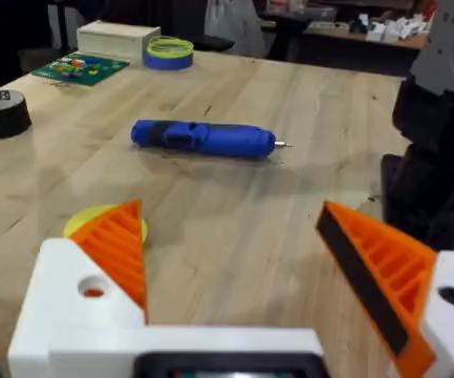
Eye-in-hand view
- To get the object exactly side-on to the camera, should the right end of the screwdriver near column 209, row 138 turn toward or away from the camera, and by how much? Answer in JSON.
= {"turn": "away", "degrees": 6}
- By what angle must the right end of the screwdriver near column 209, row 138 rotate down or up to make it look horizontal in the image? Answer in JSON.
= {"turn": "up", "degrees": 6}
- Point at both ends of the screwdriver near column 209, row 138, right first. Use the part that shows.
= column 291, row 147 and column 131, row 130
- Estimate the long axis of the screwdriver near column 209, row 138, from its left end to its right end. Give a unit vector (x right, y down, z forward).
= x=0.99, y=0.14, z=-0.03
